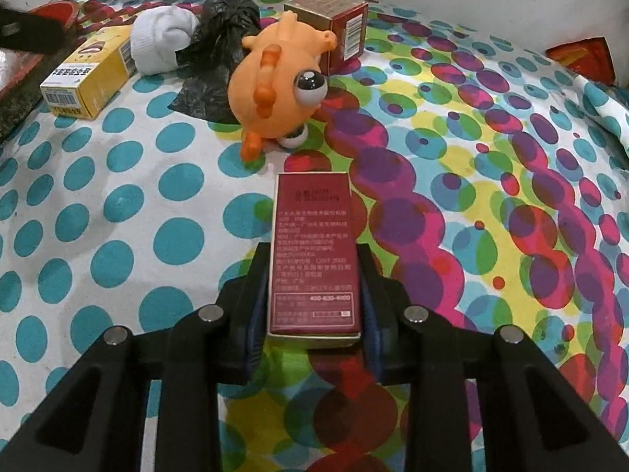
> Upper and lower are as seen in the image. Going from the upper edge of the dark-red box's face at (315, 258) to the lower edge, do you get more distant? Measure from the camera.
Nope
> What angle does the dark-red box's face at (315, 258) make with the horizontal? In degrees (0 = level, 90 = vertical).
2 degrees
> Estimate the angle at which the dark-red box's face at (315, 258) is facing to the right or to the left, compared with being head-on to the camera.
0 degrees
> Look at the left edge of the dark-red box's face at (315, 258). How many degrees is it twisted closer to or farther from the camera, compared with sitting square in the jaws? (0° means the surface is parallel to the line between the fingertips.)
1 degree farther
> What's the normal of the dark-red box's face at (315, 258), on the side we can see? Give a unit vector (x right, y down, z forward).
x=0.00, y=-0.46, z=-0.89
